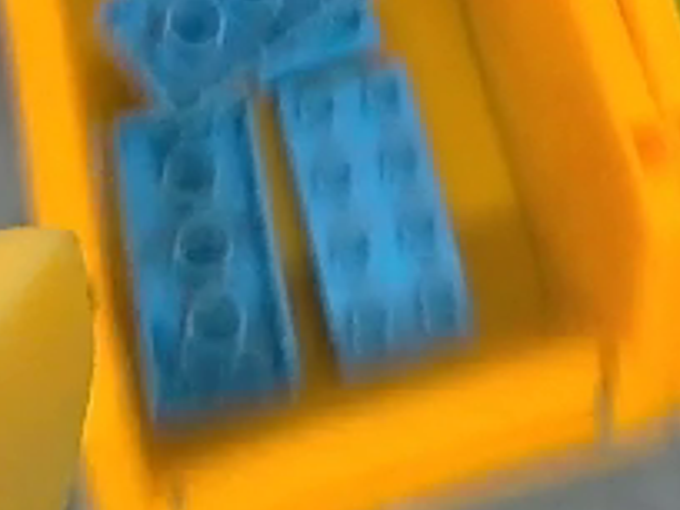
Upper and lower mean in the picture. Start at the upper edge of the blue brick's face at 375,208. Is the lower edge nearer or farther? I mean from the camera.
nearer
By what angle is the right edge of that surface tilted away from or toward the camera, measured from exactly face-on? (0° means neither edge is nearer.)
9 deg away
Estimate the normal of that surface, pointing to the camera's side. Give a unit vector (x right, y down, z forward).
(0.14, -0.13, -0.98)
